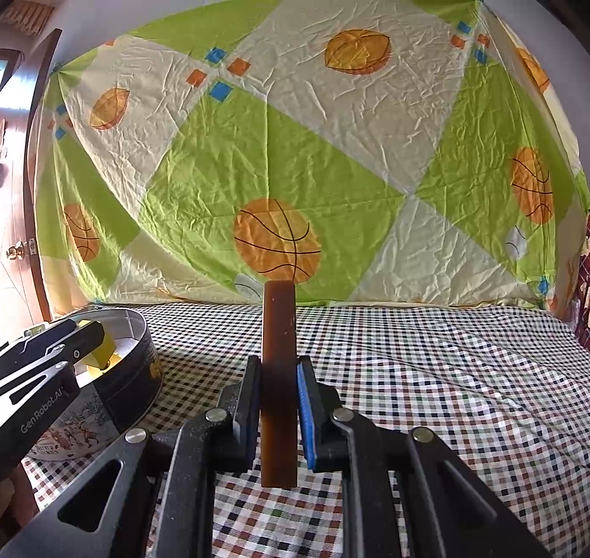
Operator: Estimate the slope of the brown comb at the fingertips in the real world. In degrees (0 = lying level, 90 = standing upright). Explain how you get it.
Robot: Ends: upper (279, 280); lower (277, 488)
Axis, lower to upper (right, down, forward): x=-0.02, y=-0.87, z=0.49
Up: x=-0.04, y=-0.97, z=-0.26
Result: 46°
